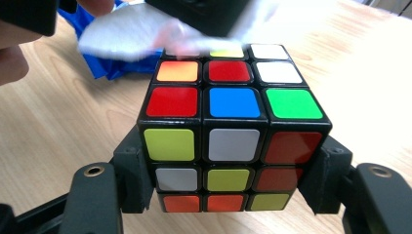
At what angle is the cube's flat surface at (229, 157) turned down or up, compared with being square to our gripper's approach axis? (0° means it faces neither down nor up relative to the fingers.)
23° down.

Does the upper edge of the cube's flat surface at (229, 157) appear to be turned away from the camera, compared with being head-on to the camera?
No.

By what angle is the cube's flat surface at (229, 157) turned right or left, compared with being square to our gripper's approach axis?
0°.

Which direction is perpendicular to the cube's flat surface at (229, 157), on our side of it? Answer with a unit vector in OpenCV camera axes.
(0.01, 0.66, -0.75)

